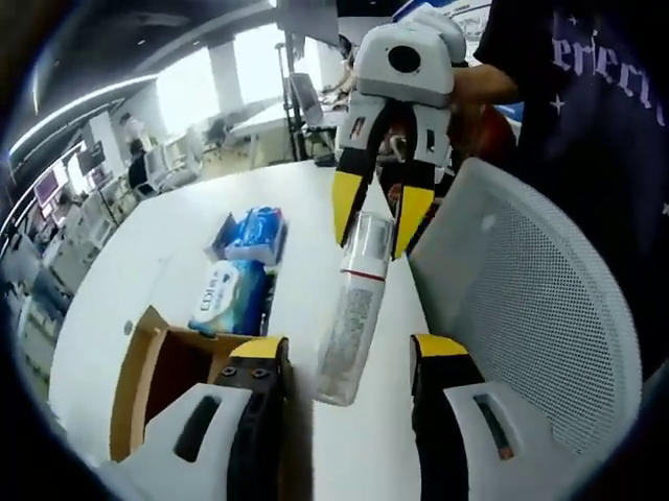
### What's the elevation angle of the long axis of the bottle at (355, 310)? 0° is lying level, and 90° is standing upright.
26 deg

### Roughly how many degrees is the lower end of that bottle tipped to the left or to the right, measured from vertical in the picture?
13 deg left

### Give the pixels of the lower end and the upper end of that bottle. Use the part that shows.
(331, 404) and (376, 213)

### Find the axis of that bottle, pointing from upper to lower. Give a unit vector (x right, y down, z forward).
x=-0.24, y=0.93, z=-0.29

